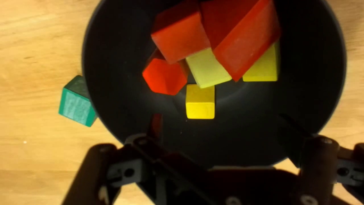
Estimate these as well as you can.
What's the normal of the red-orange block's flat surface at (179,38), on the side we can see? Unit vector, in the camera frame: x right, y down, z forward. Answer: [0.02, 0.68, -0.73]
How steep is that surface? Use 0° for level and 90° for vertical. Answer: 12 degrees
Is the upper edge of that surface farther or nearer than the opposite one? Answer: Nearer
